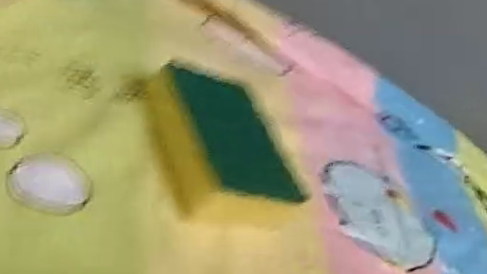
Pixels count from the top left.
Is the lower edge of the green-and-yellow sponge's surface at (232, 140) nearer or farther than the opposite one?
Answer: Nearer.
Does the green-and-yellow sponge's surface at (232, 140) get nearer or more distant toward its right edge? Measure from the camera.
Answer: More distant.
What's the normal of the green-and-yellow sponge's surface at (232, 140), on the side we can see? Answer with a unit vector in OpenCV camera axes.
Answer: (0.59, -0.63, -0.51)
